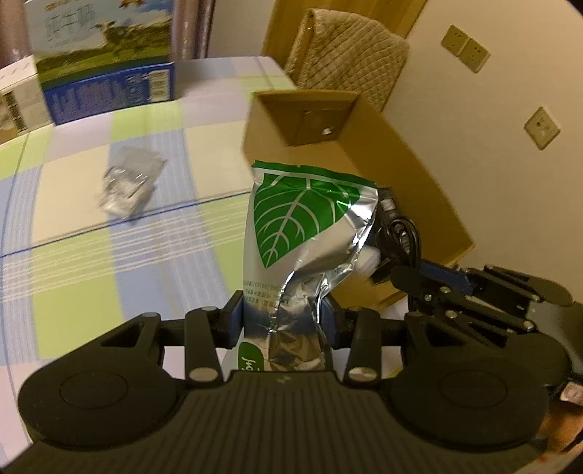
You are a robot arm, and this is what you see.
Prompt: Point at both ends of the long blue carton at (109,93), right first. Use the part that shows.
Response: (175,79) and (46,113)

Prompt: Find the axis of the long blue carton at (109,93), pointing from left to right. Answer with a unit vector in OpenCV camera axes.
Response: (0.90, -0.23, 0.38)

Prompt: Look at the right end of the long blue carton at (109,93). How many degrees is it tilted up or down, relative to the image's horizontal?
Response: up by 15°

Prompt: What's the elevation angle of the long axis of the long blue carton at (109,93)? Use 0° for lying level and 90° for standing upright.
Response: 2°

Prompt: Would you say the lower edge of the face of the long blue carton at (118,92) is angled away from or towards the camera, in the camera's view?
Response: away

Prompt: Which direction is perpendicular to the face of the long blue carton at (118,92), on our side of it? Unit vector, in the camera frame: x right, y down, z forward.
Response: (0.37, 0.85, -0.36)

